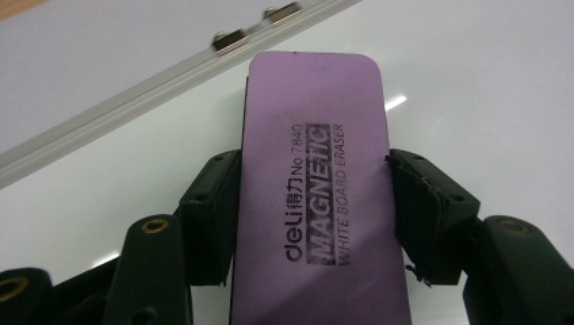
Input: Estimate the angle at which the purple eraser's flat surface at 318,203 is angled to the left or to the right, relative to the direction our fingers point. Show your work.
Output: Normal (right, down, forward): (0.02, -0.38, -0.93)
Fingers: (0.00, -0.30, 0.95)
Result: 1 degree right
